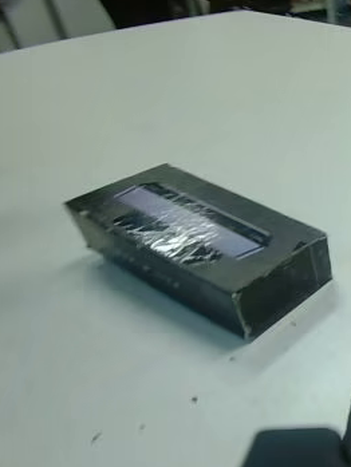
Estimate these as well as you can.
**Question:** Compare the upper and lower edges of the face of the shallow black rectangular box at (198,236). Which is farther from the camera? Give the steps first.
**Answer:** Normal (right, down, forward): x=-0.28, y=-0.83, z=-0.49
Result: Upper

